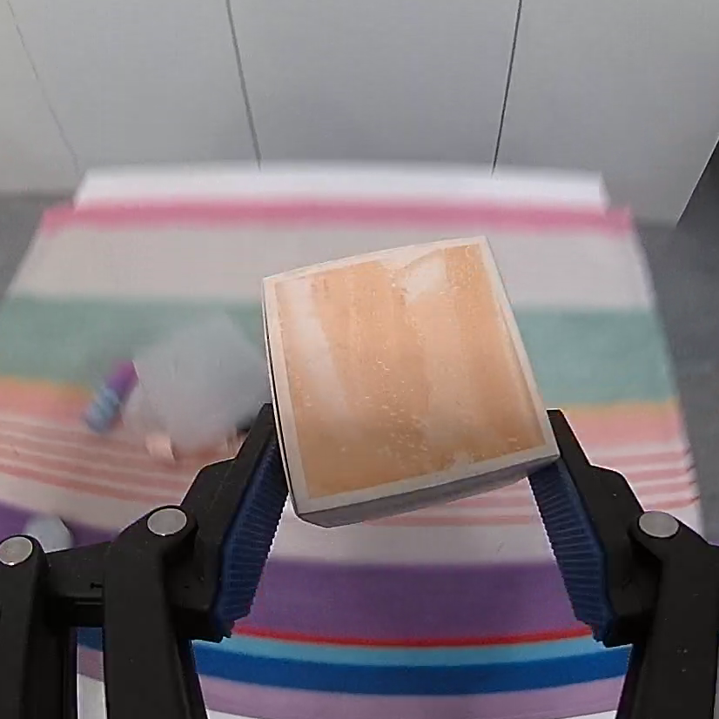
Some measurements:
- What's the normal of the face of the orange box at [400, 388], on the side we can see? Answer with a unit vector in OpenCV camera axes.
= (-0.07, -0.30, -0.95)
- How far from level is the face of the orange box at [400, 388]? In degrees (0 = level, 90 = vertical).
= 10 degrees
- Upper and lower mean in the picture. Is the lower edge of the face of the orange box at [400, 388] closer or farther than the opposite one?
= closer
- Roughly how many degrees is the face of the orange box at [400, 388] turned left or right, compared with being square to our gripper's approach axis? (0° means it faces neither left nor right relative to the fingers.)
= 0 degrees
